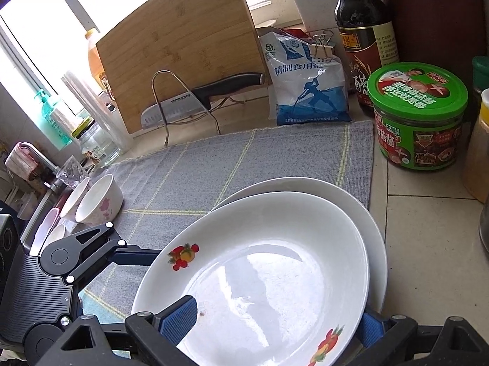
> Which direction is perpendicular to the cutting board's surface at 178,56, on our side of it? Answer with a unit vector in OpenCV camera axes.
[-0.40, 0.46, -0.79]
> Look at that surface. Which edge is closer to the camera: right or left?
The right edge
